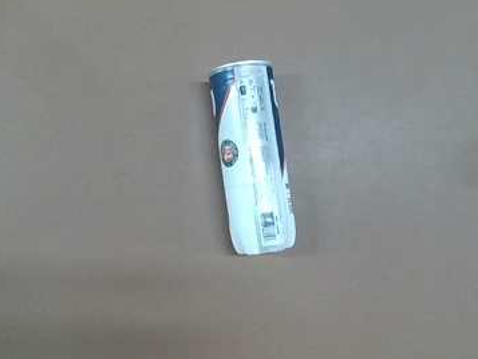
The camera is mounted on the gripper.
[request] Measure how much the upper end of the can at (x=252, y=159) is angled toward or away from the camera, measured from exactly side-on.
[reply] 2 deg away from the camera
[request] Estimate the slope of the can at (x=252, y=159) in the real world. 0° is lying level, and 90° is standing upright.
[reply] 1 deg
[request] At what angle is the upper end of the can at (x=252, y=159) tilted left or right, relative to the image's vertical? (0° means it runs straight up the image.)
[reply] 9 deg left
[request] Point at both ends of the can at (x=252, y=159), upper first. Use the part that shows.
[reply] (x=237, y=62) and (x=266, y=252)
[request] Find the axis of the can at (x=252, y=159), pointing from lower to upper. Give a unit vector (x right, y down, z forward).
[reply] (-0.16, -0.99, 0.01)
